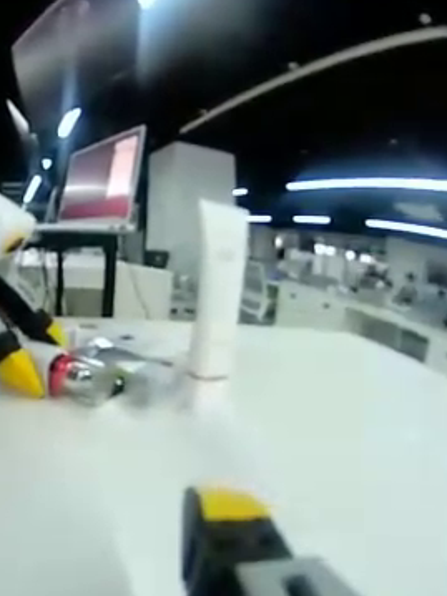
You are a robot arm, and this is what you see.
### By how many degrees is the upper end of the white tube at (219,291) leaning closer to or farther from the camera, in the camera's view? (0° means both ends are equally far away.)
Closer by 3°

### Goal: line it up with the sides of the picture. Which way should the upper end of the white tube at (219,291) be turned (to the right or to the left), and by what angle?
Turn it left by 6°

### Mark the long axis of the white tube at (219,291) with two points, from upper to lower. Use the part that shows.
(224,202) and (205,380)

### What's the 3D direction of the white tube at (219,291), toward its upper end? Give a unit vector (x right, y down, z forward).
x=0.14, y=-0.99, z=-0.07

